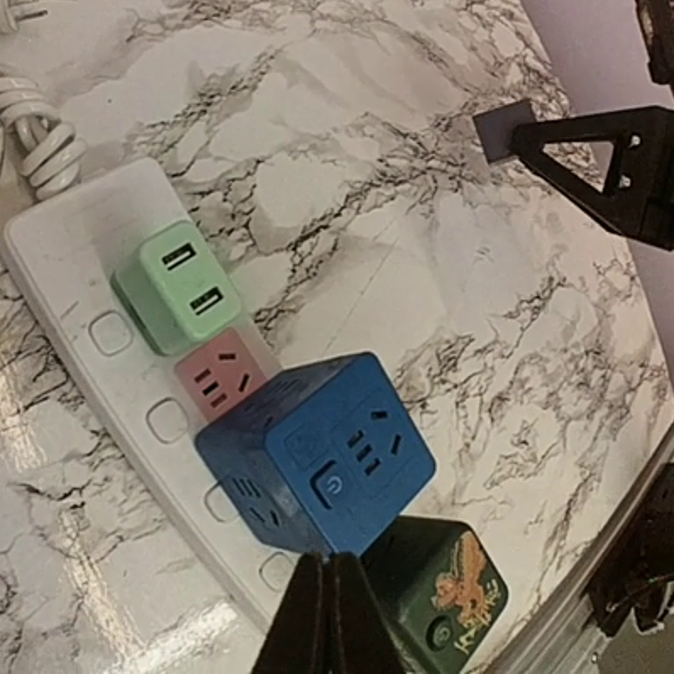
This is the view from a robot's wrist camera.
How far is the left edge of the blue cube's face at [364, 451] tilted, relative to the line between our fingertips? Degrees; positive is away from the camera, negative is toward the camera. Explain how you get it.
Normal (right, down, forward): x=0.59, y=-0.18, z=-0.79
Line between the fingertips: x=1.00, y=-0.02, z=0.01
Result: -36

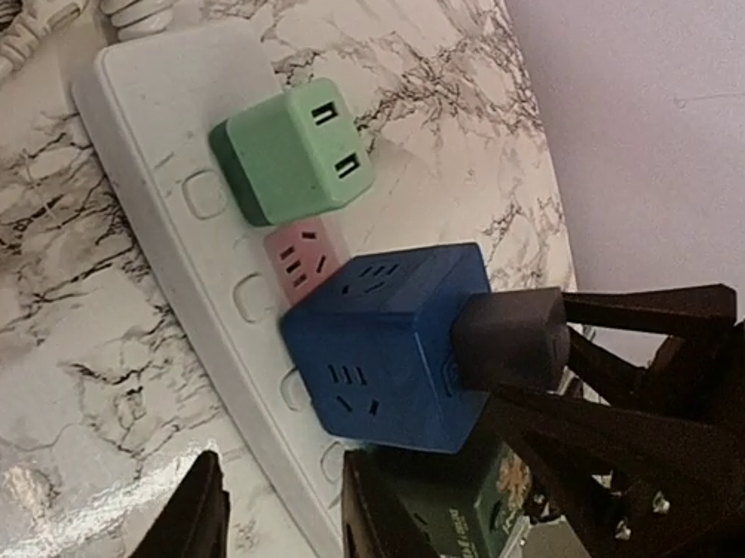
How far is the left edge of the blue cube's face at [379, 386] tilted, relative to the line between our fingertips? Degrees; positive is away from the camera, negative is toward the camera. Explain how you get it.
Normal (right, down, forward): x=-0.50, y=0.45, z=-0.74
Line between the fingertips: x=0.99, y=-0.03, z=0.17
Result: 39

